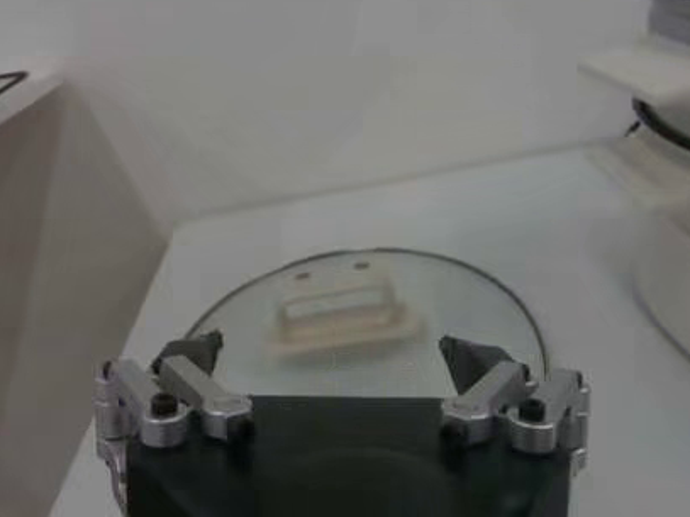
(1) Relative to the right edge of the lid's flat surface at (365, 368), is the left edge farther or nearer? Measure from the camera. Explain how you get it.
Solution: Normal (right, down, forward): (-0.14, -0.81, -0.57)
Result: farther
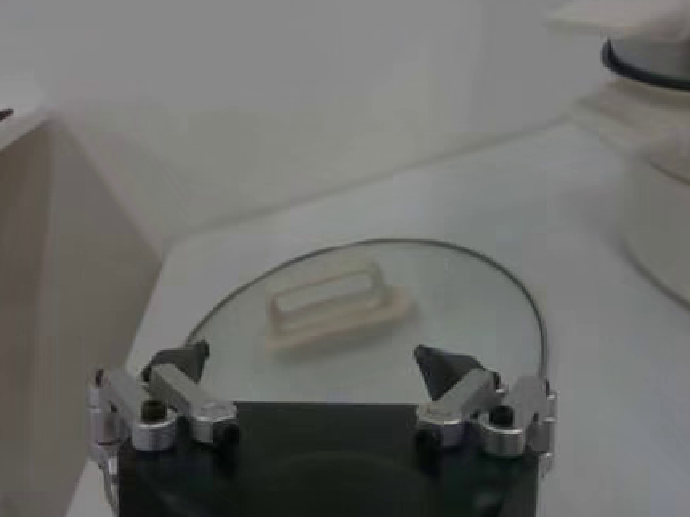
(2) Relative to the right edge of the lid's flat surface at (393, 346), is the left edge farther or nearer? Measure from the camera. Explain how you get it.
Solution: Normal (right, down, forward): (-0.23, -0.81, -0.54)
Result: farther
